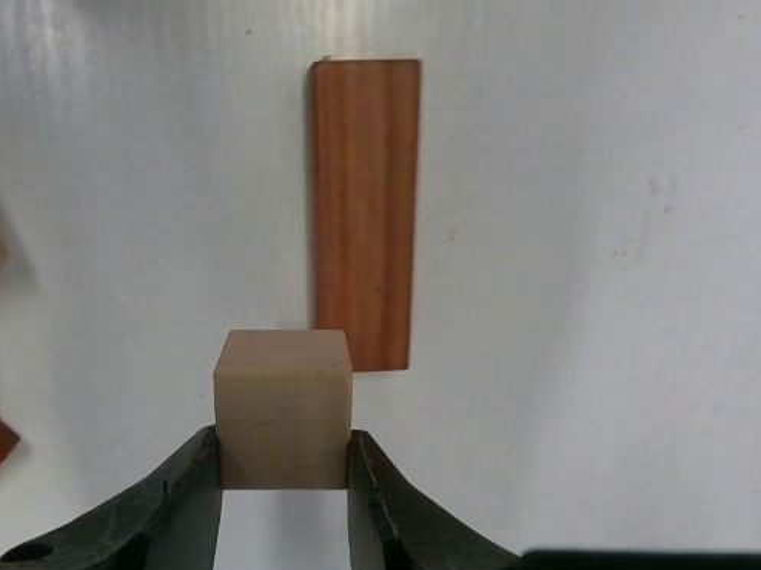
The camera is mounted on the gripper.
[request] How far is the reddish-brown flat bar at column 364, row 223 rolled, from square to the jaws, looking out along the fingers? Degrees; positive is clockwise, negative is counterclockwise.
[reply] -3
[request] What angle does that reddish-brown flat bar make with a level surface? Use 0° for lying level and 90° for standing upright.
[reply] 0°
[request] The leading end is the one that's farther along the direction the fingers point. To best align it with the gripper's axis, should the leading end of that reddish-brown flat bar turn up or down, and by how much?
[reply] turn it 61° down
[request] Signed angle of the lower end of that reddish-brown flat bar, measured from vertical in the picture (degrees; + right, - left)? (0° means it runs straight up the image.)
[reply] 1
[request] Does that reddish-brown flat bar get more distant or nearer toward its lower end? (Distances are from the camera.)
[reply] more distant
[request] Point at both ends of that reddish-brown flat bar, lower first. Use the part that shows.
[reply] column 367, row 371 and column 361, row 58
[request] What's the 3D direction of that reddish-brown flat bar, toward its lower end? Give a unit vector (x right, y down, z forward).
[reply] (0.02, 0.97, 0.25)
